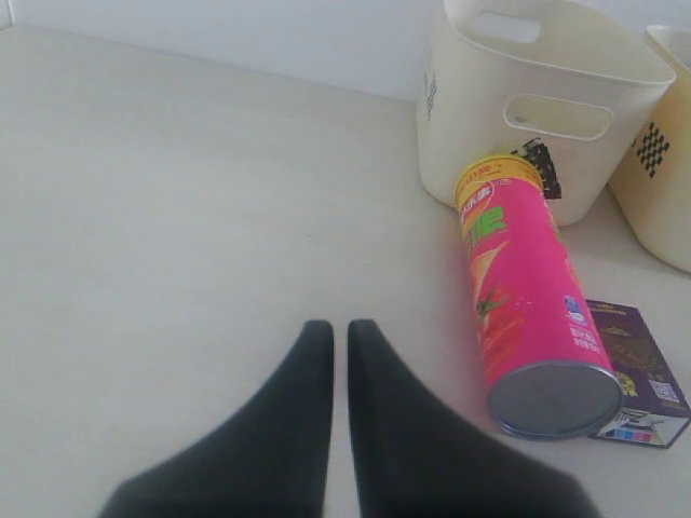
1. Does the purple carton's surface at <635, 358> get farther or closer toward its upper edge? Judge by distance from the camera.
Farther
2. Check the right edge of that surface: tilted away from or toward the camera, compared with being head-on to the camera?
Away from the camera
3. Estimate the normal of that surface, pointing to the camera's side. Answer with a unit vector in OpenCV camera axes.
(0.16, -0.76, -0.62)
